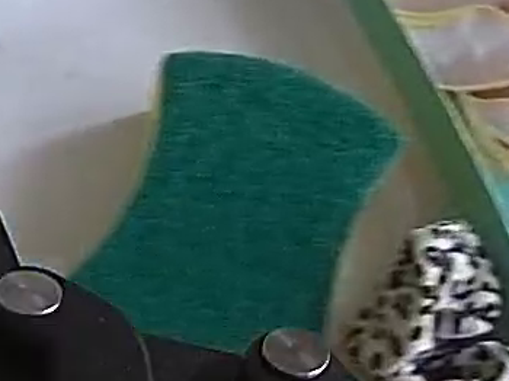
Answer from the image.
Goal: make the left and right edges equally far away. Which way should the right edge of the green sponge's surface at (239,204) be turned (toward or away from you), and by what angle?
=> turn it toward me by 12 degrees
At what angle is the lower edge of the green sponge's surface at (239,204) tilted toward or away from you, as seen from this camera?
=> toward by 25 degrees
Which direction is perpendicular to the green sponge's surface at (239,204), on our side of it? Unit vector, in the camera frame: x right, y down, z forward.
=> (0.21, -0.42, -0.88)
